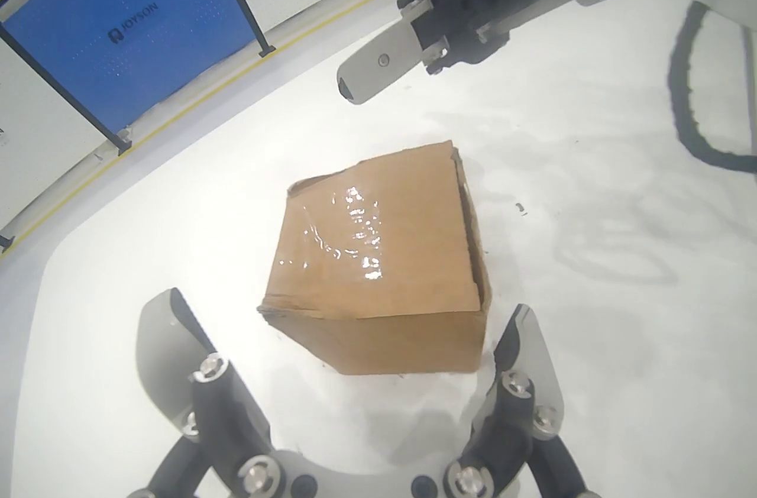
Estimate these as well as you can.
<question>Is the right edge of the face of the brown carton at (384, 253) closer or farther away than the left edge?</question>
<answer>closer</answer>
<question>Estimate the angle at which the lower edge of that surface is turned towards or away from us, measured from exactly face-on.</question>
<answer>33° towards us</answer>
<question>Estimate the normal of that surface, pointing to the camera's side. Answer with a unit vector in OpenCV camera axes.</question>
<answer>[-0.24, -0.54, -0.81]</answer>
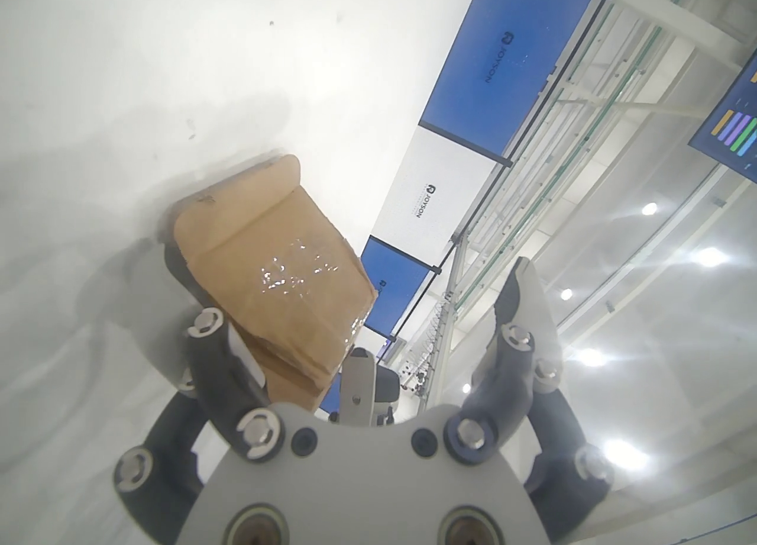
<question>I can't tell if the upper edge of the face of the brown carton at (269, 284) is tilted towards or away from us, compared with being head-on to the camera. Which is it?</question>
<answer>away from us</answer>
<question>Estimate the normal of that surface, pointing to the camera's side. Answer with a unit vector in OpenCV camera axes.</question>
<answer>[0.79, -0.17, -0.59]</answer>
